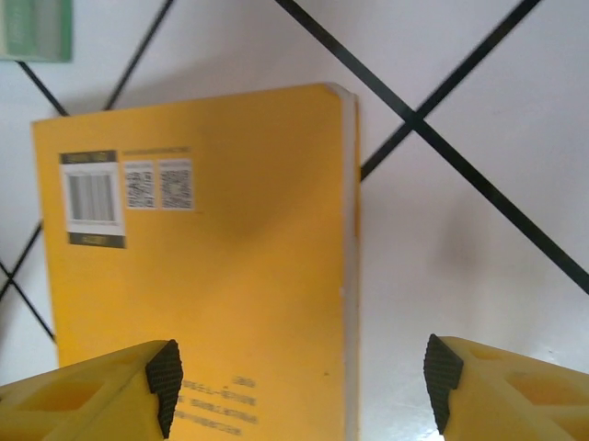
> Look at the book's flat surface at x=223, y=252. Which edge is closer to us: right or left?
right
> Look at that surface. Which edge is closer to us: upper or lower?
upper
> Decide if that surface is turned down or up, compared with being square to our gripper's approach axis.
up
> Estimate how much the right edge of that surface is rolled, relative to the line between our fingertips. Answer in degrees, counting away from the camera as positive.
-22
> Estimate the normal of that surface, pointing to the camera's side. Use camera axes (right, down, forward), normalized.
x=-0.38, y=0.14, z=-0.91
